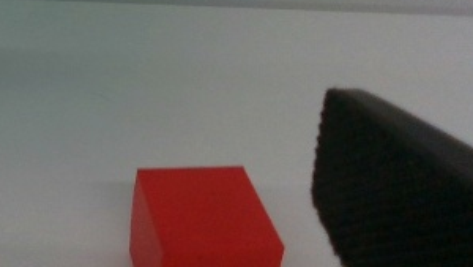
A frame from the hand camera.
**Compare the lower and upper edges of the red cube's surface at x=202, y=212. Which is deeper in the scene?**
upper

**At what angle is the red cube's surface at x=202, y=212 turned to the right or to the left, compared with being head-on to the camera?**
12° right

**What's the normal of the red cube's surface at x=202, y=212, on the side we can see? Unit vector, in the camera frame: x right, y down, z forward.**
[0.16, -0.77, -0.62]

